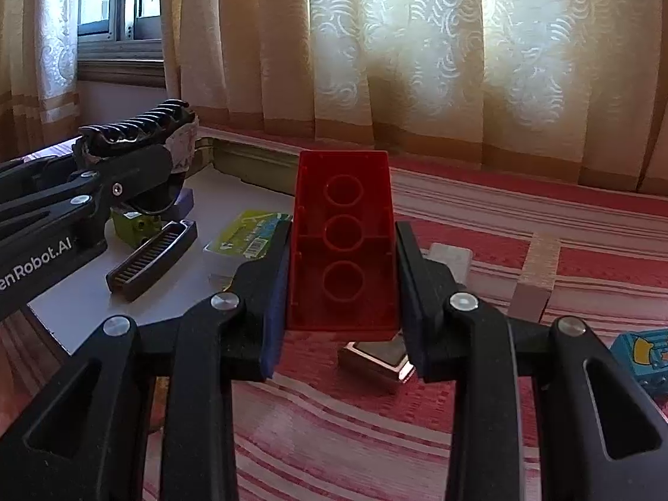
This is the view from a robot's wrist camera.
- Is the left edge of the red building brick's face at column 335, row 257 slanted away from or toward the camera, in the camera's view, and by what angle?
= 5° away
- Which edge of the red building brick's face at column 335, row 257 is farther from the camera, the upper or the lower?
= Upper
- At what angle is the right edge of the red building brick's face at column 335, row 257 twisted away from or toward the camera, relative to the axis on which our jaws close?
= 4° toward
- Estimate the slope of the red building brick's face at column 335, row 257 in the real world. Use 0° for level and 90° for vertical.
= 34°
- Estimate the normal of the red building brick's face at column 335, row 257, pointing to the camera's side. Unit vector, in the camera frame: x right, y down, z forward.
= (-0.08, -0.35, -0.93)
